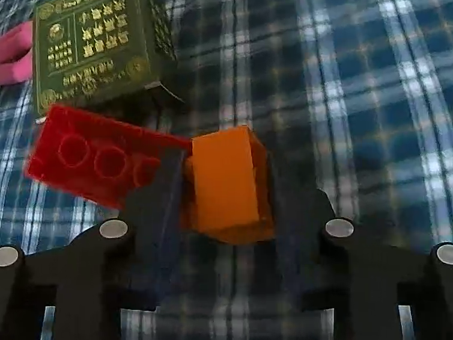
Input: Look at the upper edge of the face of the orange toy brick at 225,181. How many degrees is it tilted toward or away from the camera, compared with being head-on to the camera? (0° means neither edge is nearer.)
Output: 12° away.
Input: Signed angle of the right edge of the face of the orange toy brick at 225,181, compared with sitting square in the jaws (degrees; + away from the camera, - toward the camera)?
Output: -22
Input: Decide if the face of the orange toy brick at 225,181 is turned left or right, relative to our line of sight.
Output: Left.
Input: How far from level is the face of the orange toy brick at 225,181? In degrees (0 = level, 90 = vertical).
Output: 5°.
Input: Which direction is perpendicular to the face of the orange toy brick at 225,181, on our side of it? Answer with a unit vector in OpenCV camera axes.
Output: x=-0.38, y=-0.22, z=-0.90
